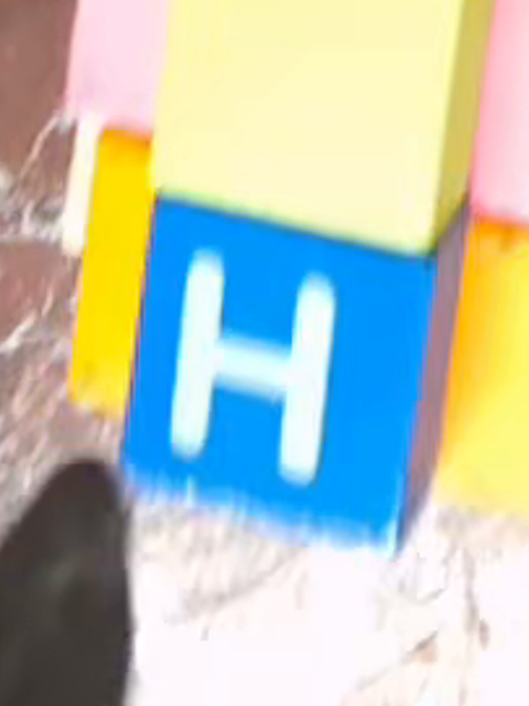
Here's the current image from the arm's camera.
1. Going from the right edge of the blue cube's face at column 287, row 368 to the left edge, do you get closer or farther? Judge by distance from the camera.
farther
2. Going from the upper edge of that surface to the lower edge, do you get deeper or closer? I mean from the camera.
deeper
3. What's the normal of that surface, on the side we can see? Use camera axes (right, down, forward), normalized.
x=-0.34, y=0.39, z=-0.86
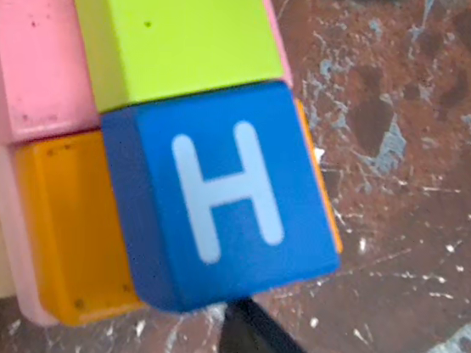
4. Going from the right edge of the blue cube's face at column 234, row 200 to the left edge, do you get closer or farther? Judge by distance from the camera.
closer
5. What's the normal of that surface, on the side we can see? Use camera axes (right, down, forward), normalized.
x=0.55, y=-0.03, z=-0.84
